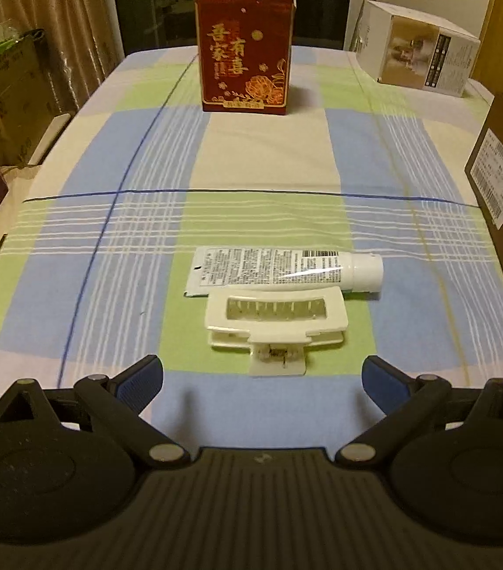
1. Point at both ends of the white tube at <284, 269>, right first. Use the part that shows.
<383, 271> and <184, 267>
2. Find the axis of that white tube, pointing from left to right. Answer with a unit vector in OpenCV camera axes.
x=0.96, y=0.03, z=-0.27
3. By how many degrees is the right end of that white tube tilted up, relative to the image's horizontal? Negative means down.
-1
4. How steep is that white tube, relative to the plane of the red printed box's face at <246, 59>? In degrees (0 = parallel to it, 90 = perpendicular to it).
4°
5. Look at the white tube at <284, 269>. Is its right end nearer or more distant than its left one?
nearer
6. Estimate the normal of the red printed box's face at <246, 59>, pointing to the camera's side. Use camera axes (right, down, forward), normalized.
x=-0.10, y=0.84, z=-0.53
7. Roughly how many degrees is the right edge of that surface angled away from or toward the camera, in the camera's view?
toward the camera by 8°
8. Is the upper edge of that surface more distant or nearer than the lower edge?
nearer
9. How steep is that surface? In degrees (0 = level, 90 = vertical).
89°
